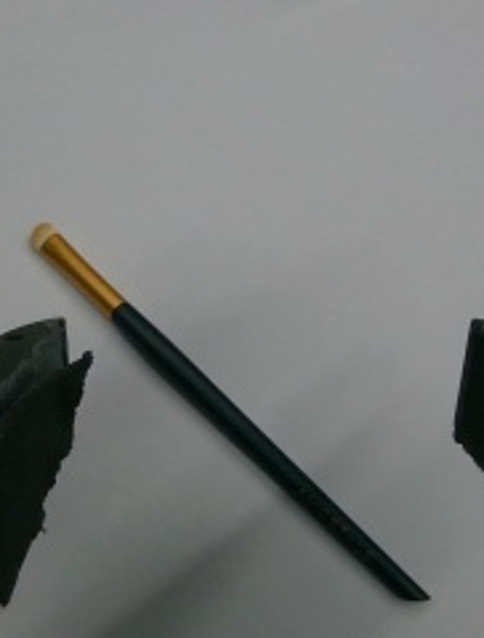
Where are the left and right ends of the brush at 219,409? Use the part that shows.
34,231 and 422,604
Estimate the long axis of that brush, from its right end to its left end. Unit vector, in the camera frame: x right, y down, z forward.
x=-0.72, y=-0.62, z=0.31
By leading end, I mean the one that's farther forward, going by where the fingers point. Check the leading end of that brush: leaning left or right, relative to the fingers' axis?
left
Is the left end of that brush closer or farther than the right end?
farther
